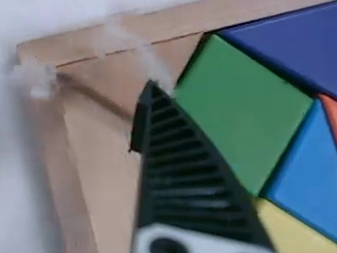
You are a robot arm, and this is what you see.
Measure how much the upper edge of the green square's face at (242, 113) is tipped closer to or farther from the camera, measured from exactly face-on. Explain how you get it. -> Normal (right, down, forward): [0.30, 0.10, -0.95]
Result: Closer to the camera by 4°.
